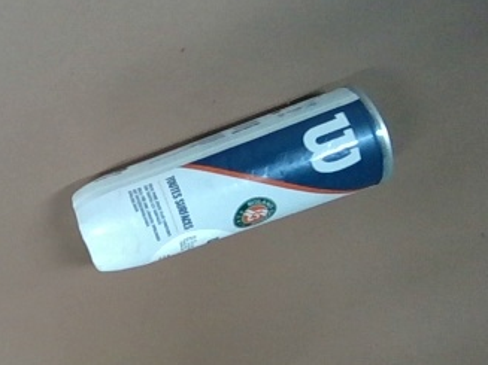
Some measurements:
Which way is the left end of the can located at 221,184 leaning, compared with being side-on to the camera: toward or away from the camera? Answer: Toward.
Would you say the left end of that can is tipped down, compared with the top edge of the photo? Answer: Yes.
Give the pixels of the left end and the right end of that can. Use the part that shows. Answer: 82,236 and 384,122
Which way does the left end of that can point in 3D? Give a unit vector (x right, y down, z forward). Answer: x=-0.92, y=0.36, z=-0.18
